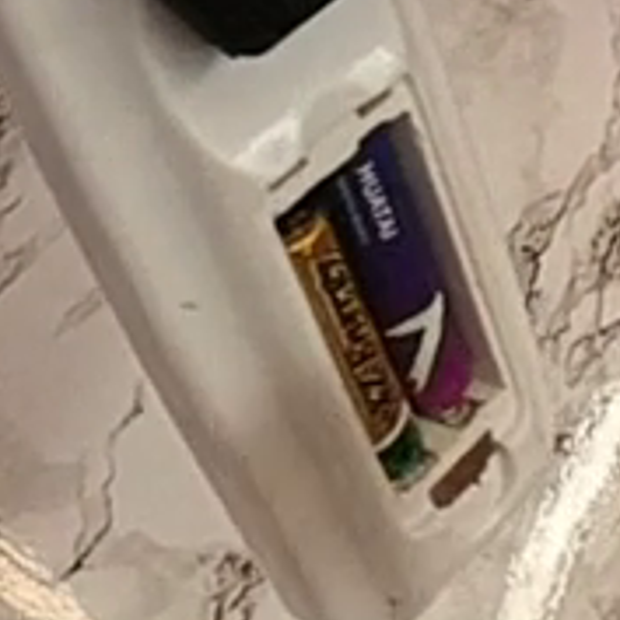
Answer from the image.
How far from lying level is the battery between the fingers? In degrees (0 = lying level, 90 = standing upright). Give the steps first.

Ends: upper 297,205; lower 413,478
Axis, lower to upper (right, down, forward): (-0.32, -0.75, -0.58)
Up: (0.22, -0.30, -0.93)
Result: 44 deg

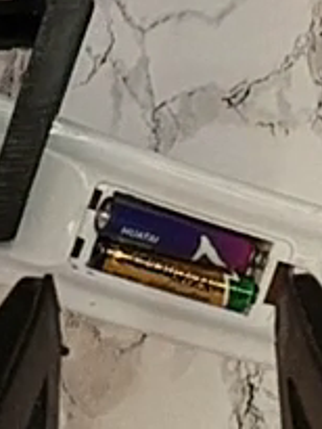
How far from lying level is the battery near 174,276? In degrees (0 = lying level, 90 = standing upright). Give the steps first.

Ends: right 256,296; left 94,253
Axis, left to right (right, down, forward): (0.94, 0.28, 0.18)
Up: (-0.26, -0.18, -0.95)
Result: 28 deg

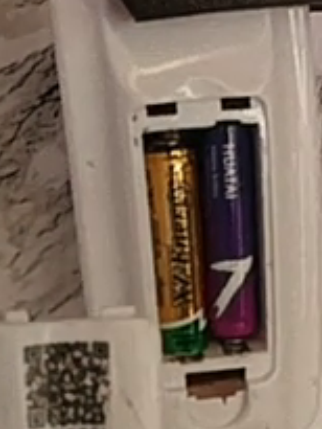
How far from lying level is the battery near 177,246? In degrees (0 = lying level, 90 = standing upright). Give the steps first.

Ends: lower 184,359; upper 169,133
Axis, upper to lower (right, down, forward): (0.07, 0.98, 0.19)
Up: (0.26, -0.26, -0.93)
Result: 25 deg

